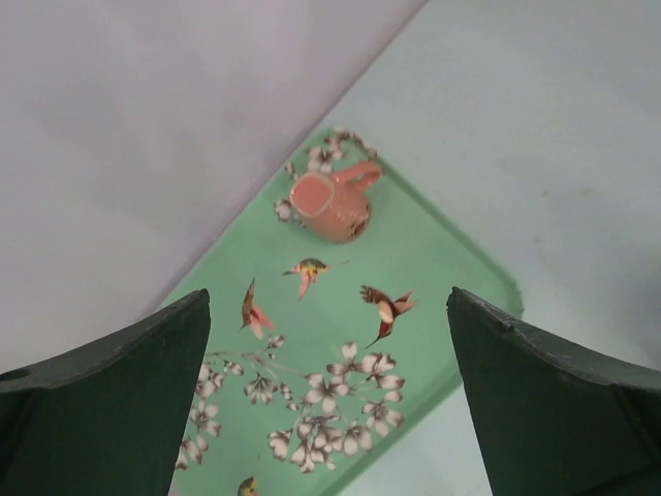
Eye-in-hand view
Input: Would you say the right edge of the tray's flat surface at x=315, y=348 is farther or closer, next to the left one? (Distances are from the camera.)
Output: closer
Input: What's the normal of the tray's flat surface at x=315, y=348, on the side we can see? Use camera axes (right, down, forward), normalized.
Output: [-0.37, -0.13, -0.92]
